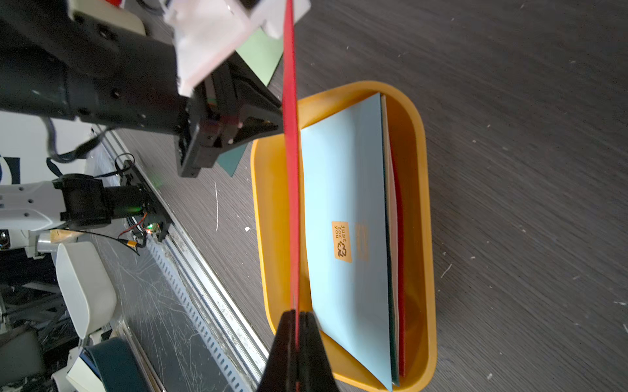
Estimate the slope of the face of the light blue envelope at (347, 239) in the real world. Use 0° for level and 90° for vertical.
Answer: 26°.
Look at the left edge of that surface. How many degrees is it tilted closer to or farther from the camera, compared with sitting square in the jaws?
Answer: Farther by 57°.
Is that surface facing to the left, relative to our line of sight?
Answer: Yes.
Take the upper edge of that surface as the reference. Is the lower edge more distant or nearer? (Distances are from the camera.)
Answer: More distant.
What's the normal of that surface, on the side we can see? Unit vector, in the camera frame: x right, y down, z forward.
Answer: x=-0.82, y=0.09, z=-0.56
